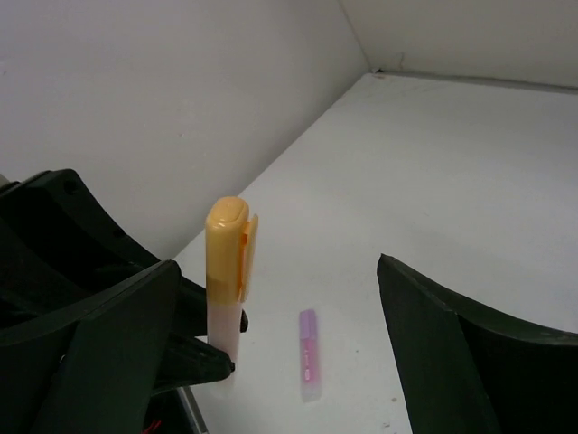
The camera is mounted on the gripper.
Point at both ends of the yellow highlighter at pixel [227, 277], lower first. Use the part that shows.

[223, 362] and [230, 197]

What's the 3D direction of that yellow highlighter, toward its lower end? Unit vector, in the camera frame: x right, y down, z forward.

x=-0.12, y=0.86, z=0.50

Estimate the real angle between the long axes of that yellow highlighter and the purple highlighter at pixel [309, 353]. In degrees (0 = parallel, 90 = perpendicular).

74 degrees

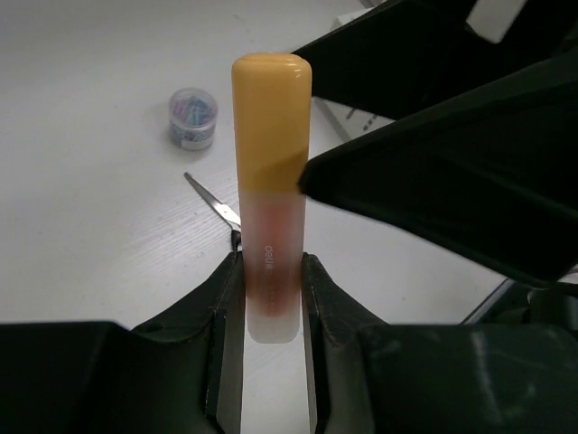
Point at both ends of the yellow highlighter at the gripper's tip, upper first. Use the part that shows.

[269, 52] and [272, 342]

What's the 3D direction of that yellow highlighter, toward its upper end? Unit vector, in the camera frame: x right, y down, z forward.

x=0.02, y=-0.86, z=-0.50

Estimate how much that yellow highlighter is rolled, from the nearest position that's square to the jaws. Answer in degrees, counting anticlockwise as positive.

-2

